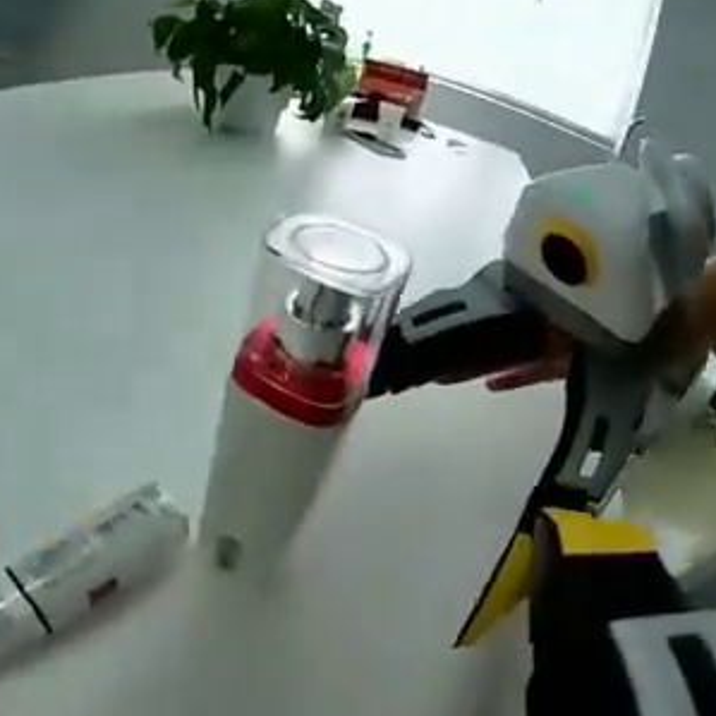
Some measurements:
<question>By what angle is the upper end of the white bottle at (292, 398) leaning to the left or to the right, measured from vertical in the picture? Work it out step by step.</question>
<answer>Ends: upper (350, 223); lower (228, 569)
Result: 19° right</answer>
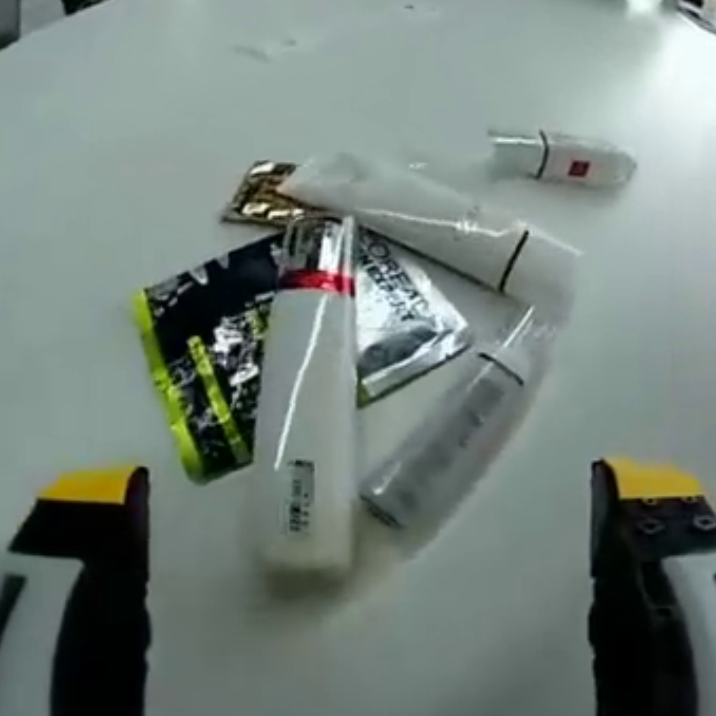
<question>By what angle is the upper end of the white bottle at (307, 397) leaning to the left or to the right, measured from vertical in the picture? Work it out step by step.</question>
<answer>Ends: upper (322, 215); lower (298, 576)
Result: 4° right</answer>
